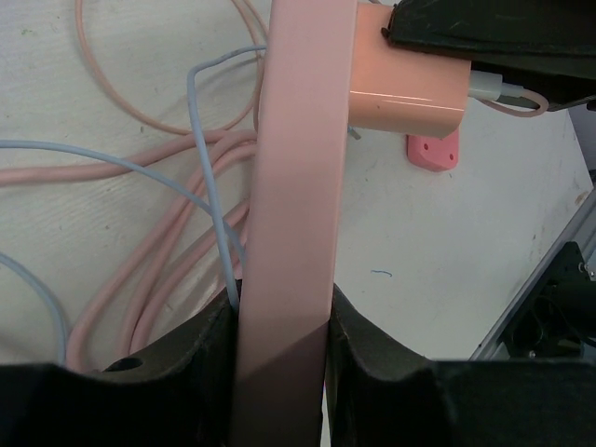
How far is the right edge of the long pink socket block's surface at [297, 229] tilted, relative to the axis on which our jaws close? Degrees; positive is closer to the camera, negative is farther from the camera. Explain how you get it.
Normal (right, down, forward): [0.02, -0.07, -1.00]
Line between the fingertips: [1.00, 0.00, 0.00]
Result: -1
